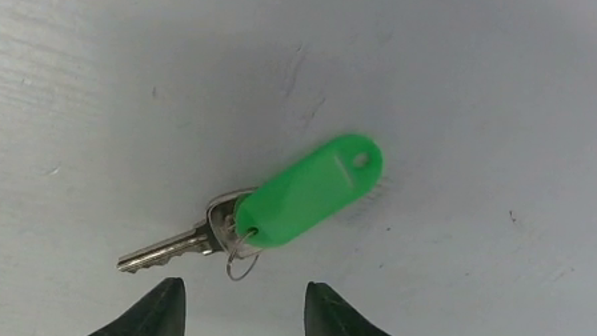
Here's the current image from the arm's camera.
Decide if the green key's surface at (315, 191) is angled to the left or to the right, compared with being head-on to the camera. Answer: to the right
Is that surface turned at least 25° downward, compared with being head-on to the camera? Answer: yes
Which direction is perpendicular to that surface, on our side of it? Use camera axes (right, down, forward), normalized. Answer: [0.23, 0.49, -0.84]
